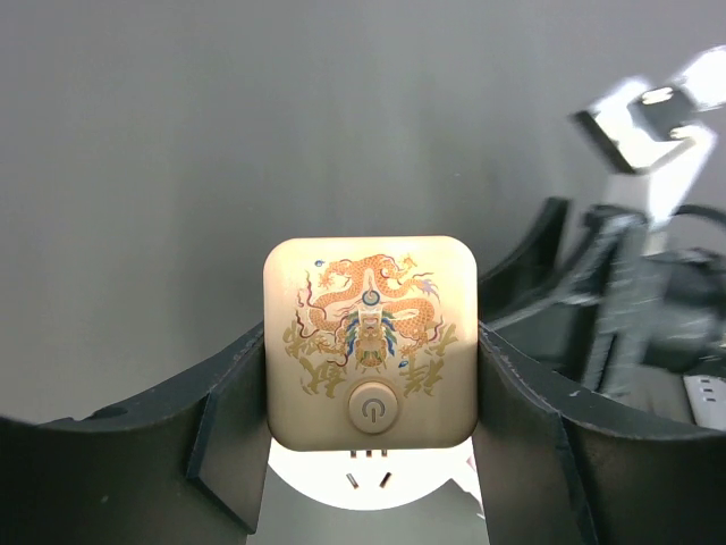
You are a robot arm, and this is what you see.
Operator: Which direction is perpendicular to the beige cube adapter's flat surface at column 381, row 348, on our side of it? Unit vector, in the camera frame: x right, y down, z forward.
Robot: x=0.04, y=0.08, z=-1.00
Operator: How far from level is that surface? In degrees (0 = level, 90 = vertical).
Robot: 18°.
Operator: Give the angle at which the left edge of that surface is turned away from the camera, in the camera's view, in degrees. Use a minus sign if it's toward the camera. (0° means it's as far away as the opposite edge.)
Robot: -5
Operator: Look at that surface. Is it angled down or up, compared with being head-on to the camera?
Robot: Down.
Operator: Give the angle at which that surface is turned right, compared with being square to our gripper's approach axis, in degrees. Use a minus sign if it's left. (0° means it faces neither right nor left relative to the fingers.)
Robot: 6
